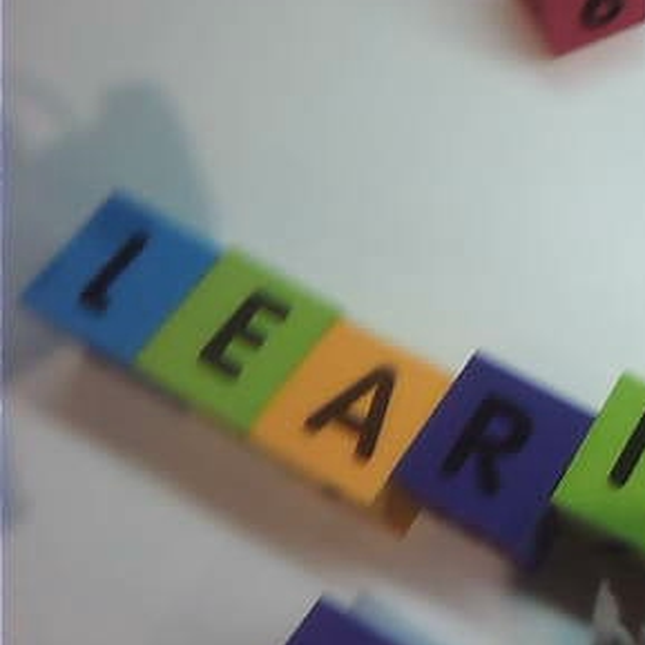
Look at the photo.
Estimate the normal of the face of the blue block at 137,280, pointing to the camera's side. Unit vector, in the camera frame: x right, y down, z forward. [-0.32, -0.38, -0.87]
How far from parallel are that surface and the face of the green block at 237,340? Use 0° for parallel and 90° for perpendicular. 4°
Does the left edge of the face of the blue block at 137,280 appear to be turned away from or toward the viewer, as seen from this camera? away from the viewer
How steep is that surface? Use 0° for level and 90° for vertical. 3°
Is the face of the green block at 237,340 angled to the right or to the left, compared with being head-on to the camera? to the left
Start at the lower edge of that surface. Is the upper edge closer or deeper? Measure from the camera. deeper
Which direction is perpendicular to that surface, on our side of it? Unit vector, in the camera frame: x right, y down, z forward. [-0.26, -0.37, -0.89]
